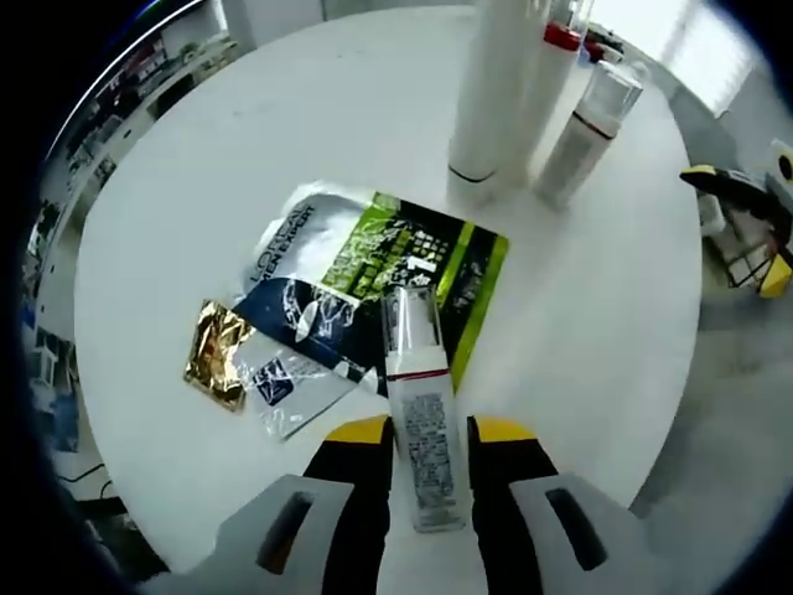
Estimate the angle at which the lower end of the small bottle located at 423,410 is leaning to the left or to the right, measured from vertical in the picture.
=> 9° to the right
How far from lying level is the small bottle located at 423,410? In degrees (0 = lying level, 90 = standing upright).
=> 1°
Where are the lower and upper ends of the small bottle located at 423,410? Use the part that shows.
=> 442,530 and 406,286
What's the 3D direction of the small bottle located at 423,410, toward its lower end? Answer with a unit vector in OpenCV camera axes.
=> [0.11, 0.93, -0.34]
